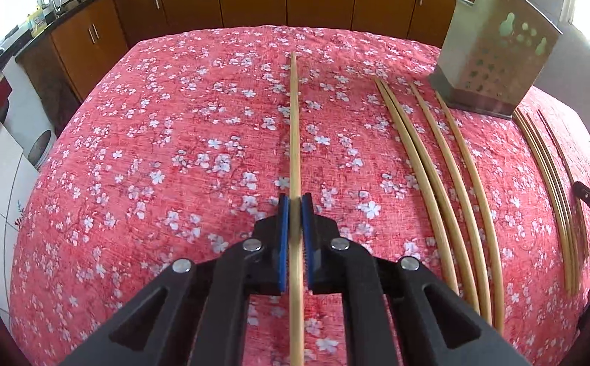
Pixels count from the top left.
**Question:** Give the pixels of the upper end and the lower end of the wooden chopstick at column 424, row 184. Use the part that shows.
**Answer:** column 375, row 78 and column 453, row 296

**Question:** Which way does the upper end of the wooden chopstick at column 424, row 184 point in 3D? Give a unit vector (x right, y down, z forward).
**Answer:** (-0.05, -0.86, 0.50)

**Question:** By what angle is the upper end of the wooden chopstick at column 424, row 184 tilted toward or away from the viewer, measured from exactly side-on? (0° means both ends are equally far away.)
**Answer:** Away by 29°.

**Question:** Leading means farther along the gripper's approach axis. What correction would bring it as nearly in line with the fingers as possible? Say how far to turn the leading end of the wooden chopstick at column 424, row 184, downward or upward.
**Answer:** Turn it down by 35°.

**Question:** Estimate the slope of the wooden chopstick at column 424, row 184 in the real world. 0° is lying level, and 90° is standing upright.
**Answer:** 1°.

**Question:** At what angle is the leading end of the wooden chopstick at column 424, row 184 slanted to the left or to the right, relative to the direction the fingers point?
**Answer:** Left by 3°.

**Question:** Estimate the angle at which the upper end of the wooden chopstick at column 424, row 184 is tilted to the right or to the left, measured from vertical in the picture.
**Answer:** Left by 20°.

